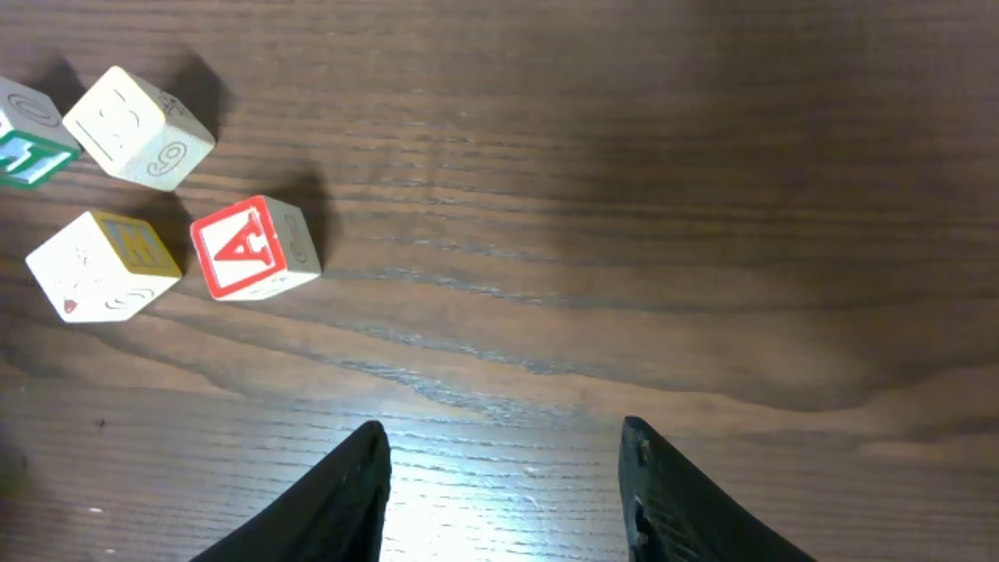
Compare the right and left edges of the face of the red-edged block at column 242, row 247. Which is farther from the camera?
left
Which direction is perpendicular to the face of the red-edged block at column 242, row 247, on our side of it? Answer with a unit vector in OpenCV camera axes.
(-0.08, -0.03, -1.00)
